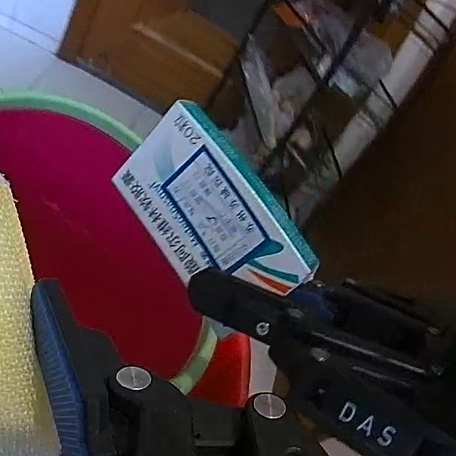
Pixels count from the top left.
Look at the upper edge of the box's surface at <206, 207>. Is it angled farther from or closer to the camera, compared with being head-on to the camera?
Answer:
closer
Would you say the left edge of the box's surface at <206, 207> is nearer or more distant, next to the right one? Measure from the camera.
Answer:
more distant
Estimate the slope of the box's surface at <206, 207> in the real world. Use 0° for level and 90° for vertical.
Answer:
75 deg
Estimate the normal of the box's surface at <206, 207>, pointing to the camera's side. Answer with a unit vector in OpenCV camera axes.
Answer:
x=-0.29, y=0.20, z=-0.93
